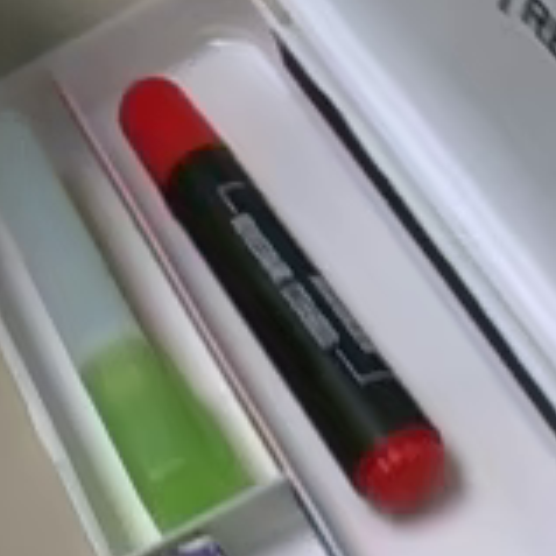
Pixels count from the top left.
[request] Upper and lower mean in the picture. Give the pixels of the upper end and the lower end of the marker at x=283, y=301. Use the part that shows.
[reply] x=132, y=87 and x=425, y=503
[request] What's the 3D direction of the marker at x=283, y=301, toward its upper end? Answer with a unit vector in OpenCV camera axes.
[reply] x=-0.45, y=-0.62, z=0.65
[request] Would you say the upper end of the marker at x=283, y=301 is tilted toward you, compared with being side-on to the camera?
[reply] nope
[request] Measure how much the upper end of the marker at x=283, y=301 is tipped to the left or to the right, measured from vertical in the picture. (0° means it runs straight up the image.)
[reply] 35 degrees left
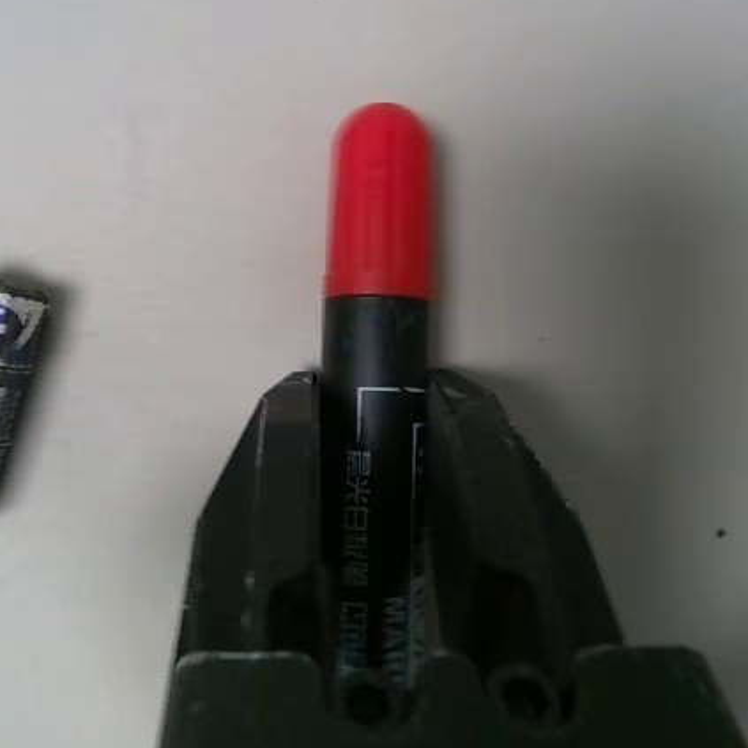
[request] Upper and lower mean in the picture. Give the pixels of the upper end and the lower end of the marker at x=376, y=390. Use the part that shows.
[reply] x=379, y=105 and x=373, y=685
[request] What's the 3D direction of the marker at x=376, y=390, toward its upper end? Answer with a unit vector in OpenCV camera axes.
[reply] x=0.01, y=-1.00, z=0.07
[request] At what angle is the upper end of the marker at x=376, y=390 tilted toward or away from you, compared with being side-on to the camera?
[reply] 3 degrees away
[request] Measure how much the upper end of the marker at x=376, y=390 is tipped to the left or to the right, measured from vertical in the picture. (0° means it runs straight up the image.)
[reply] 1 degree right
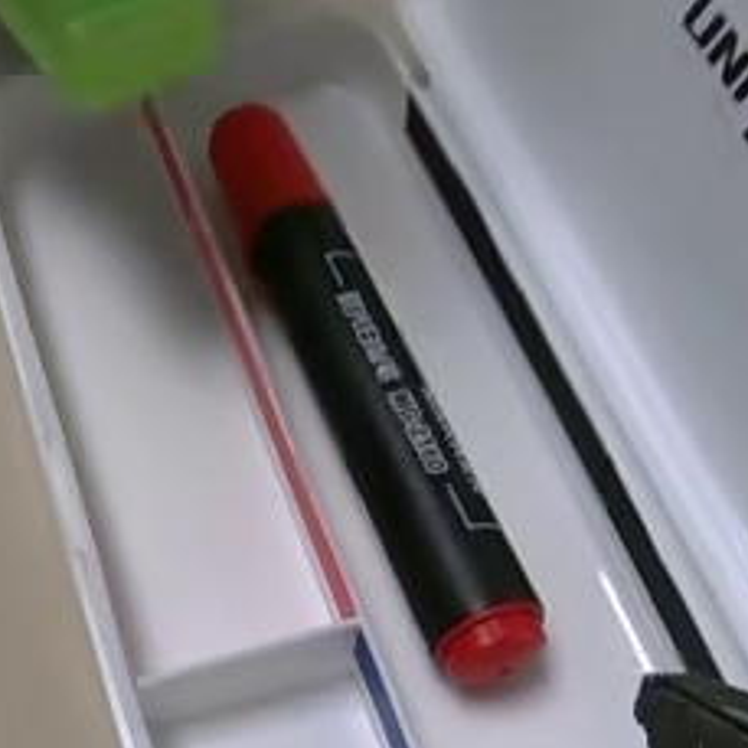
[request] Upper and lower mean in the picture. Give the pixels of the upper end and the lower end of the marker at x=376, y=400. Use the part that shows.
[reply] x=240, y=107 and x=505, y=680
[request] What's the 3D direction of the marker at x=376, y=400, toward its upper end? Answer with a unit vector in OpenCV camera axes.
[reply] x=-0.36, y=-0.75, z=0.56
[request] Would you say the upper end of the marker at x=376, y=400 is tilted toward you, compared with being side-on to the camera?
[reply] nope
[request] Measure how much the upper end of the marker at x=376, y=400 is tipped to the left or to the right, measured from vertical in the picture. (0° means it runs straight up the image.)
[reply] 25 degrees left
